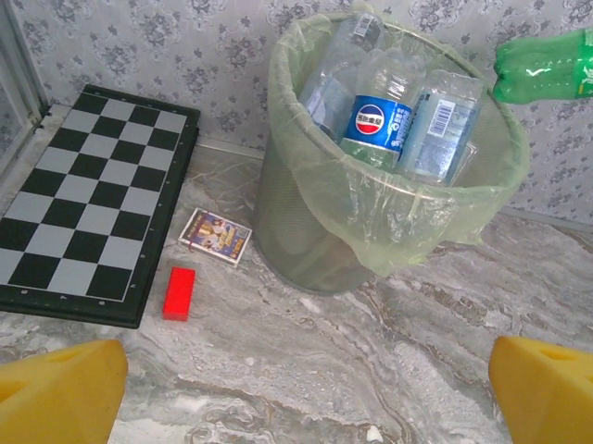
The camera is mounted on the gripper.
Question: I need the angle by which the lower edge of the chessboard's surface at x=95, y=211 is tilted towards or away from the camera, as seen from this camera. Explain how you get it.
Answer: Normal (right, down, forward): [0.25, -0.53, -0.81]
Result: 34° towards

